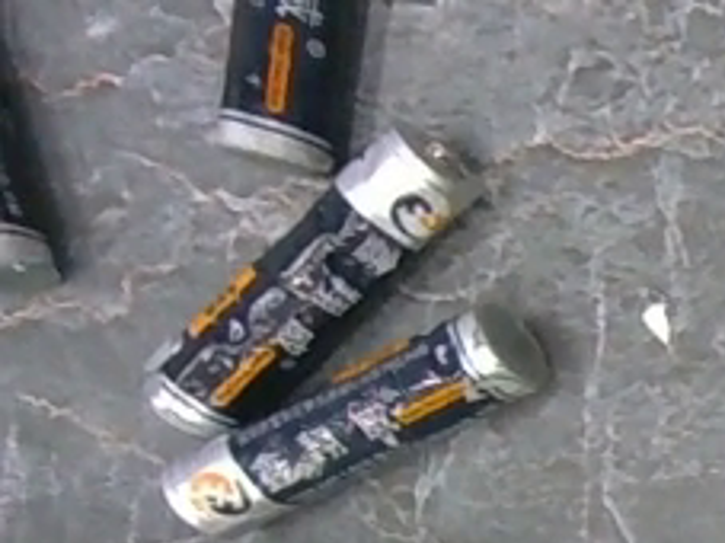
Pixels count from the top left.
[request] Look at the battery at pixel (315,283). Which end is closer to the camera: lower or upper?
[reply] The upper end.
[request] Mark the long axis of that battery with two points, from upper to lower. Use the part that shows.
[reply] (450,145) and (173,426)
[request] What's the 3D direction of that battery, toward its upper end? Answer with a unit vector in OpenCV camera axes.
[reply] [0.62, -0.71, -0.34]
